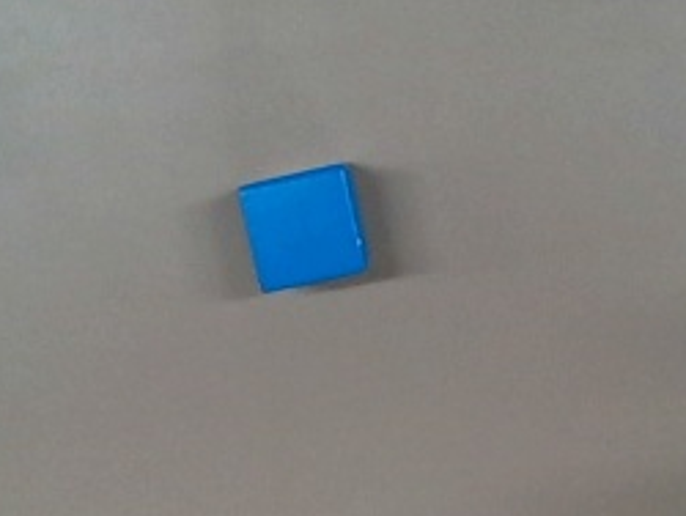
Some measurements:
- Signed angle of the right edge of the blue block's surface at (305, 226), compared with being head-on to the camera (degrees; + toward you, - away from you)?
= 7
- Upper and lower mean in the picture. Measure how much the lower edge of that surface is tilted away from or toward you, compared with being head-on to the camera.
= 5 degrees away
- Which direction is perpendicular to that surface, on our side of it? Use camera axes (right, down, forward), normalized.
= [-0.09, 0.12, -0.99]
